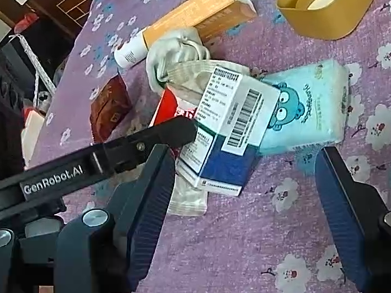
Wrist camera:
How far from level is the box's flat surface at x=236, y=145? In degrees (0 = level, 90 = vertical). 78°
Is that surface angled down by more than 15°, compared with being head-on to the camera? Yes
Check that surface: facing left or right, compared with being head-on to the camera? Right
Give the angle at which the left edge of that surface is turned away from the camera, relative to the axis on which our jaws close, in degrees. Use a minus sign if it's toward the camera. -25
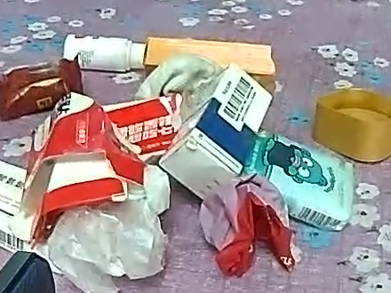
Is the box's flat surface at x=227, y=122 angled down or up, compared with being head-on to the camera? Up
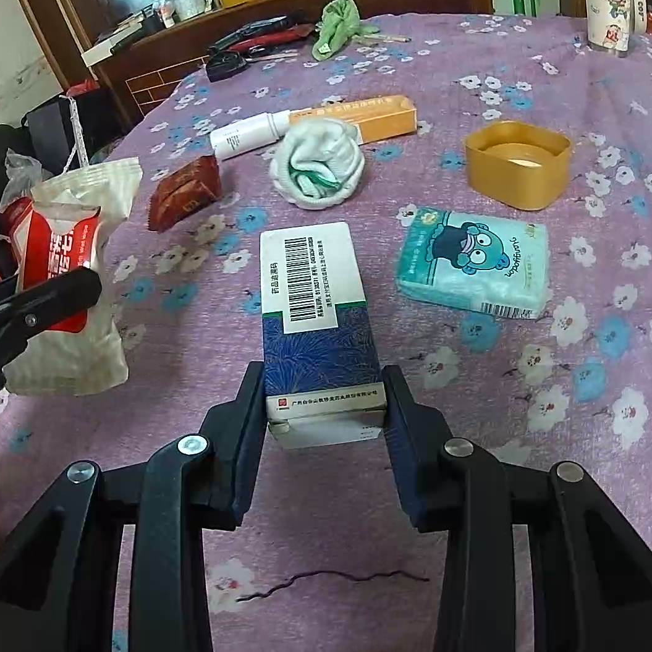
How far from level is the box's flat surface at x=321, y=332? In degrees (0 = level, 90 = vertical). 11°
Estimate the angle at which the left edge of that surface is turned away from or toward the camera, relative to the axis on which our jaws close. Away by 4°
